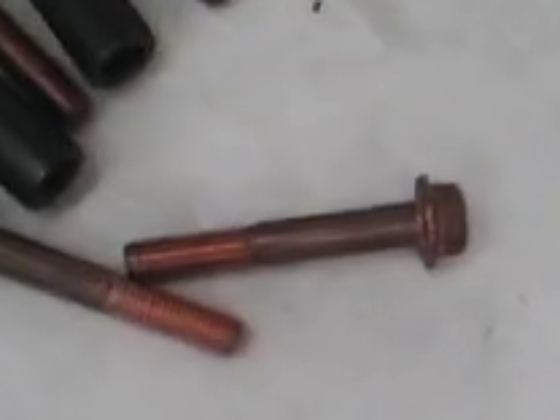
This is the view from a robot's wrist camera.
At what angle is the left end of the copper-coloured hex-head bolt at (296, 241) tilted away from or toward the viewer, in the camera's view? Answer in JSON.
{"direction": "none", "degrees": 0}
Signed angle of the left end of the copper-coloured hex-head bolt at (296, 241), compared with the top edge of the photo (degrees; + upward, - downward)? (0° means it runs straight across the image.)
-7
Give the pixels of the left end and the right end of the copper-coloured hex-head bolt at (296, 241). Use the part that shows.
(126, 263) and (468, 219)
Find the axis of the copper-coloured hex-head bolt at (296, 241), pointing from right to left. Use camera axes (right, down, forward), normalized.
(-0.99, 0.13, 0.00)
